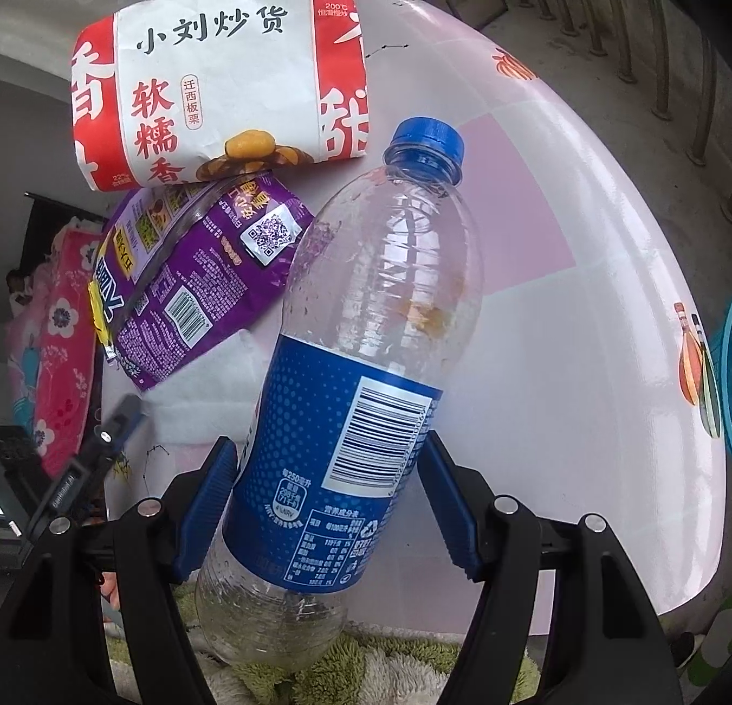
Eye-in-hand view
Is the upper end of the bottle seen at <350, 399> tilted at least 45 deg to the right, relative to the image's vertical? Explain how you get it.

Ends: upper <441, 121>; lower <240, 667>
Result: nope

